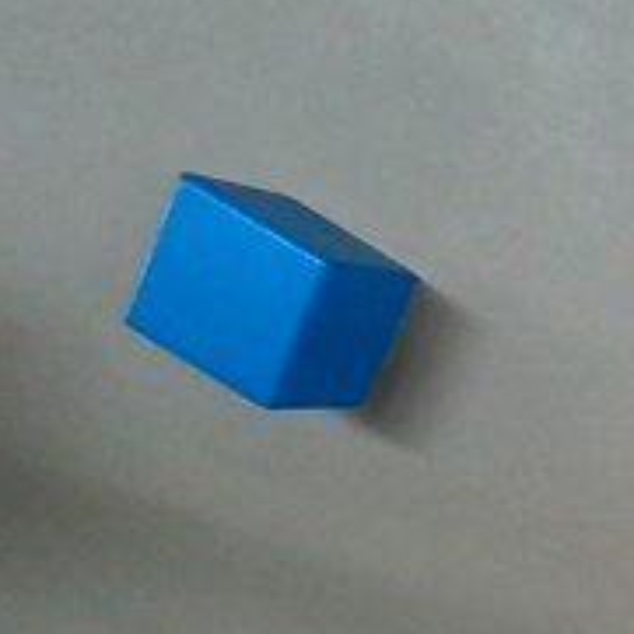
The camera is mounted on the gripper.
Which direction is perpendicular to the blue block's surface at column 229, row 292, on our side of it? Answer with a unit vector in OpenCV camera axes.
(-0.52, -0.01, -0.86)
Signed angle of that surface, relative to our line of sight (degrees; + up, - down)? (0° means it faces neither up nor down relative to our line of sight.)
1
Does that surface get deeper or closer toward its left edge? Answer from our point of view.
deeper
